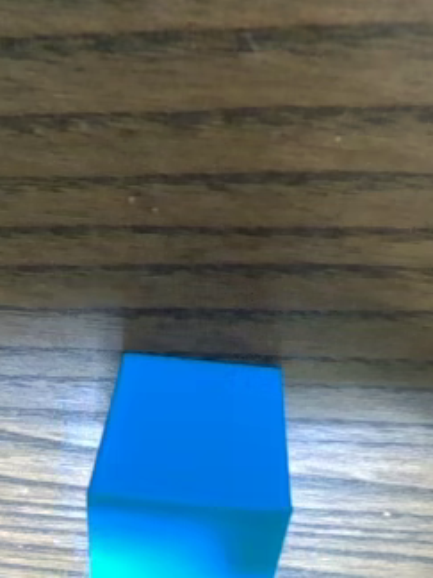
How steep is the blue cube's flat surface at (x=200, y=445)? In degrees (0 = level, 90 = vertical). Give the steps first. Normal (right, down, forward): [0.10, -0.79, -0.60]
Up: [-0.03, 0.55, -0.84]
Result: 86 degrees
